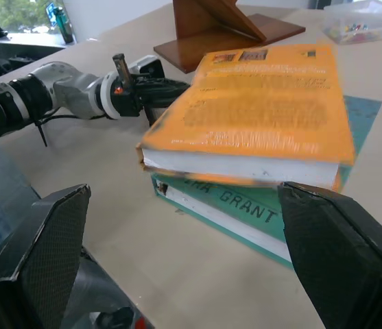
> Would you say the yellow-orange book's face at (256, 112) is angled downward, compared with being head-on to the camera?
No.
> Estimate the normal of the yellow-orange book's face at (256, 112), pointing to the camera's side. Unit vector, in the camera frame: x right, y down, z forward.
[-0.16, -0.73, -0.66]
